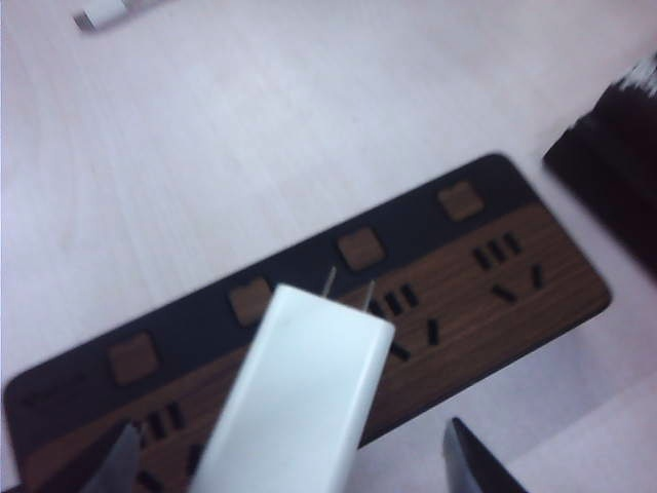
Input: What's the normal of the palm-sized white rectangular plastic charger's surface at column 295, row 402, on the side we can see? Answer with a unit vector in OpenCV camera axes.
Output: [-0.05, -0.42, -0.91]
